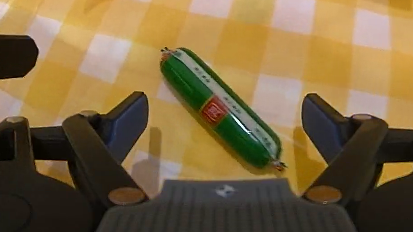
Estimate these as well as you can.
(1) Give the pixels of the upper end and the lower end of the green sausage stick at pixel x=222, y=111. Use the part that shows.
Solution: x=163, y=49 and x=282, y=170
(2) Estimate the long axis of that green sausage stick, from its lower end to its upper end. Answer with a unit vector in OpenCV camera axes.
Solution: (-0.66, -0.71, 0.24)
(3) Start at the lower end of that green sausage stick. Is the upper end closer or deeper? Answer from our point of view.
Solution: deeper
